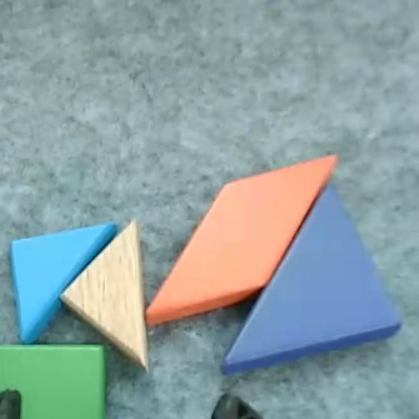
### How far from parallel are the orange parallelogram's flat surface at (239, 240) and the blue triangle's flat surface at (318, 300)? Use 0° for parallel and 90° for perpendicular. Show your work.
Normal (right, down, forward): [0.03, -0.53, -0.85]
Other normal: [0.02, -0.54, -0.84]
Result: 1 deg

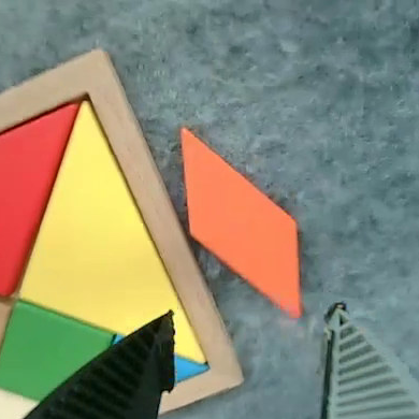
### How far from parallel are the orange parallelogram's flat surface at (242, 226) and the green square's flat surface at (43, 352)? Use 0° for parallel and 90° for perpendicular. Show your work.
Normal (right, down, forward): [0.05, 0.11, -0.99]
Other normal: [0.03, 0.14, -0.99]
Result: 2 deg

